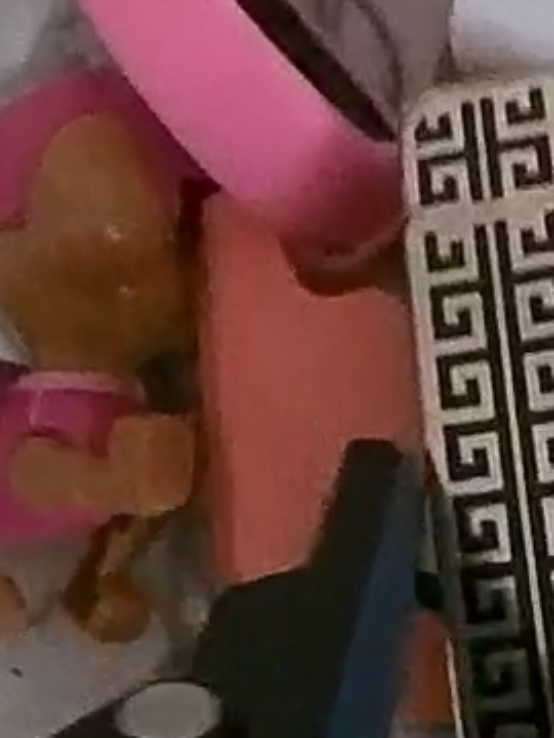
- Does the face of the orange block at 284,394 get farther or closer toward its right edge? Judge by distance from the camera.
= closer
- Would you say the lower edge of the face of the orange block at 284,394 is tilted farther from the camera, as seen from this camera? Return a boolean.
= false
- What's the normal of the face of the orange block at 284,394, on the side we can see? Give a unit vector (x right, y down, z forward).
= [-0.40, -0.19, -0.90]
